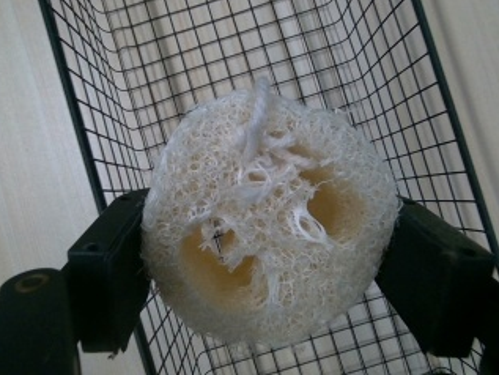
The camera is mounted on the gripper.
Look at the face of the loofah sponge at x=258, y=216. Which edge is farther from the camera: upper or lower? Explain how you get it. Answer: Normal (right, down, forward): x=0.06, y=0.18, z=-0.98
Result: The lower edge
